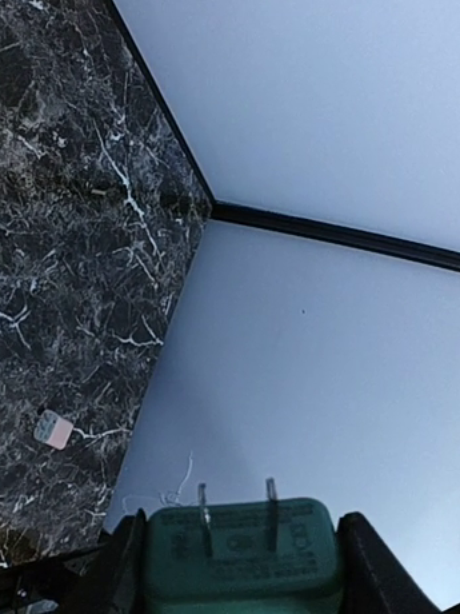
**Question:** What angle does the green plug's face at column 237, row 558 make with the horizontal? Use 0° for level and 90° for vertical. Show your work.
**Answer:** Normal (right, down, forward): x=-0.09, y=-0.74, z=-0.67
Up: x=0.92, y=0.23, z=-0.30
Result: 87 degrees

